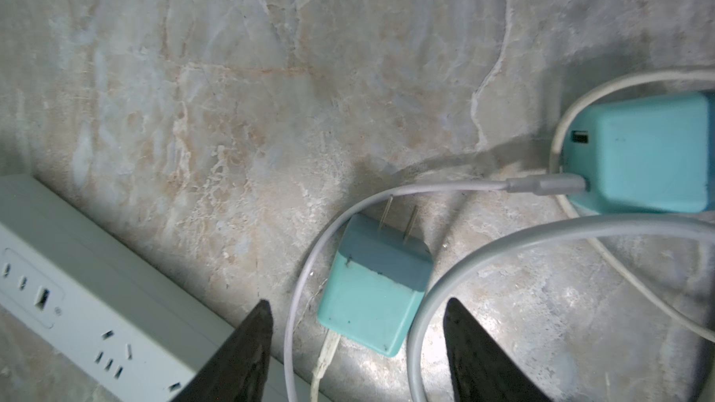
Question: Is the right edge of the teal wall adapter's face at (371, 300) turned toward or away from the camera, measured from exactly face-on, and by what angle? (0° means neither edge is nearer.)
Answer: Toward the camera by 5°.

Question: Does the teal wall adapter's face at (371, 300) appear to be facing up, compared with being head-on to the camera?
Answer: No.

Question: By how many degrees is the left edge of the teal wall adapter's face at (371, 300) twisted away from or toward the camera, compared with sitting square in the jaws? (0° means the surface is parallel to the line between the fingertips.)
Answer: Away from the camera by 7°.

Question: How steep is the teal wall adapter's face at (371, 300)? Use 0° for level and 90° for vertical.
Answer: 1°.

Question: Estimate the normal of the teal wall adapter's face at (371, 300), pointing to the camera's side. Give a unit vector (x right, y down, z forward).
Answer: x=-0.11, y=0.23, z=-0.97

